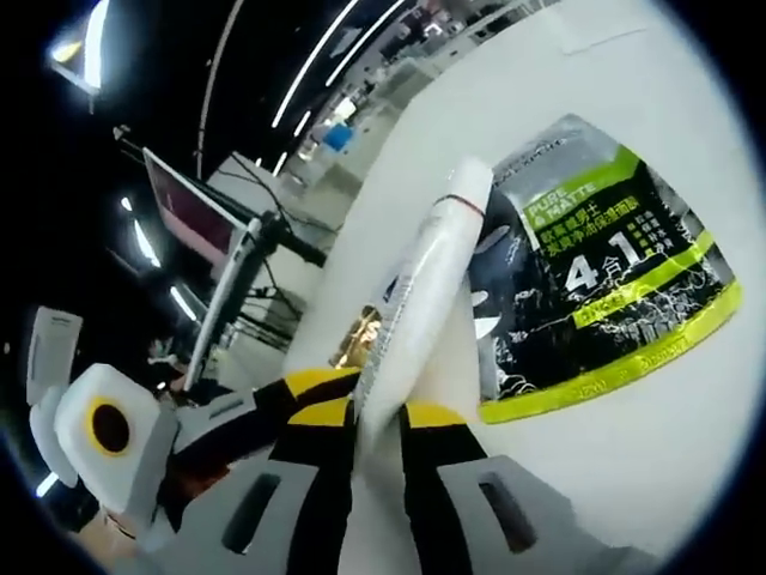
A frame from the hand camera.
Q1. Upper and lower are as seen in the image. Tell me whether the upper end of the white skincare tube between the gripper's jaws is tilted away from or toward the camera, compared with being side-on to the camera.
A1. Away.

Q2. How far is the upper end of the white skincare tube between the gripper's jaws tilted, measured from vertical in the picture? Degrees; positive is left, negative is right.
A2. -24

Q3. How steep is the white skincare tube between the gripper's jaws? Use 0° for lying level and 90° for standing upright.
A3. 2°.

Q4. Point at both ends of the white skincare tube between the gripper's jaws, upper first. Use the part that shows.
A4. 478,160 and 350,452

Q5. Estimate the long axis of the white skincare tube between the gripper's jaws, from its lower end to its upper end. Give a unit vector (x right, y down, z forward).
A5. (0.41, -0.90, 0.14)

